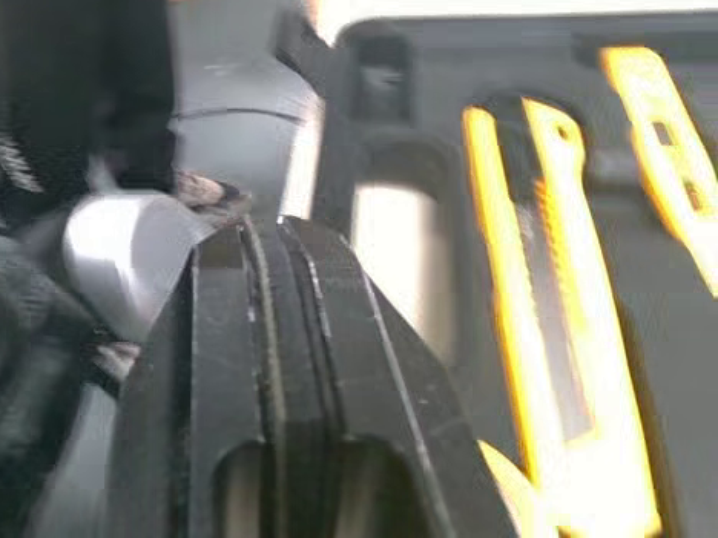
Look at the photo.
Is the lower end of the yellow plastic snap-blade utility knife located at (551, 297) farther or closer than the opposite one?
closer
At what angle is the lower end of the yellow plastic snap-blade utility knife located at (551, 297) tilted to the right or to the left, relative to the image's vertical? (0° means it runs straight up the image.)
12 degrees right
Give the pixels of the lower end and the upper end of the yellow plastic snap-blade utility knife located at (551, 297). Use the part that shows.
(604, 537) and (508, 95)
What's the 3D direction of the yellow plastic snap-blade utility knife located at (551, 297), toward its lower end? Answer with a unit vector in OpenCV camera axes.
x=-0.04, y=0.81, z=-0.58
